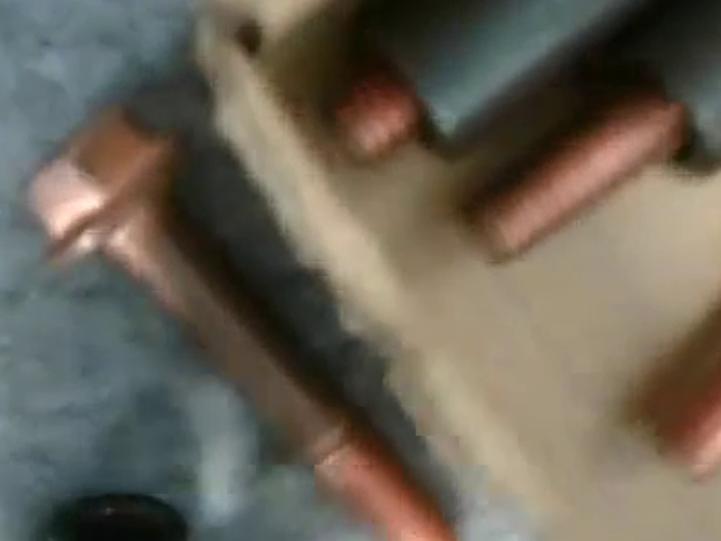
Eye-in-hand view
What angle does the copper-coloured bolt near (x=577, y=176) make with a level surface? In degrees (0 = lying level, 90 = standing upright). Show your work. Ends: right (x=680, y=103); left (x=484, y=242)
Axis, left to right (right, down, forward): [0.81, -0.59, 0.01]
Up: [0.18, 0.27, -0.95]
Result: 1 degree
